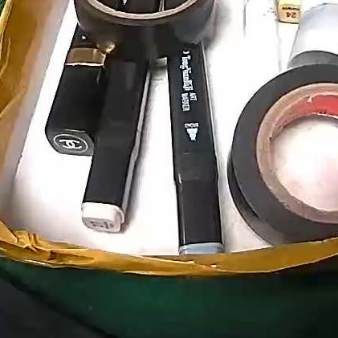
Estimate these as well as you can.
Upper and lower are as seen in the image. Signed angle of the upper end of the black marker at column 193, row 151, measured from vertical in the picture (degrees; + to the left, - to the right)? 4
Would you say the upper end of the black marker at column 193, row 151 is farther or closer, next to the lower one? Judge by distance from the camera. farther
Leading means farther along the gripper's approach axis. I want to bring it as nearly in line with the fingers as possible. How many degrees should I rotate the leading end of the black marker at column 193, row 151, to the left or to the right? 0 degrees
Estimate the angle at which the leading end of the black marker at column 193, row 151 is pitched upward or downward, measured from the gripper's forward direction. up by 26 degrees
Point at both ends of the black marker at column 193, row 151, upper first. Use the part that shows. column 185, row 48 and column 201, row 253
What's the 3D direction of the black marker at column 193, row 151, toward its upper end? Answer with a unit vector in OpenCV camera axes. (-0.04, -0.92, 0.40)
